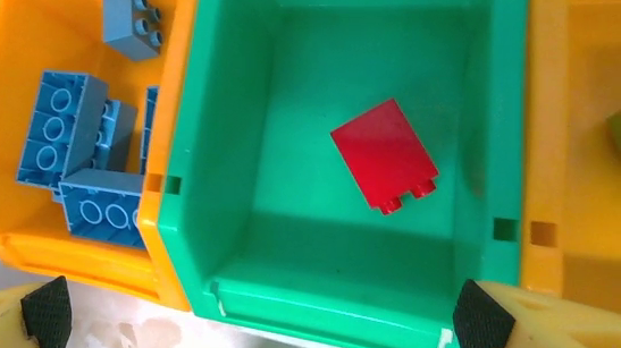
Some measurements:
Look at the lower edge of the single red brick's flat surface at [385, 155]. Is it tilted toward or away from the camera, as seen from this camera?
Toward
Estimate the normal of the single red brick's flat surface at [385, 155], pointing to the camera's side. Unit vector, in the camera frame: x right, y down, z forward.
[-0.19, -0.13, -0.97]
